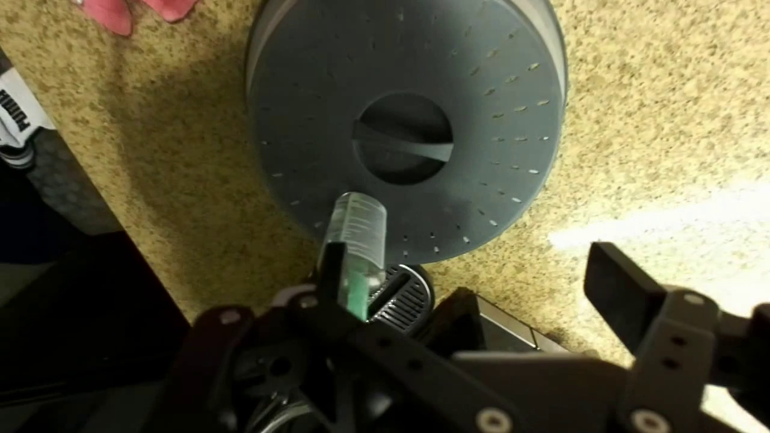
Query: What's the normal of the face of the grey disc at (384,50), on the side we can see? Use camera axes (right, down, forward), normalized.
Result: (-0.05, 0.50, -0.87)
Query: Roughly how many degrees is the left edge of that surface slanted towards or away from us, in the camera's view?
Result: 3° away
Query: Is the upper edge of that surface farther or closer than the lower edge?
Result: closer
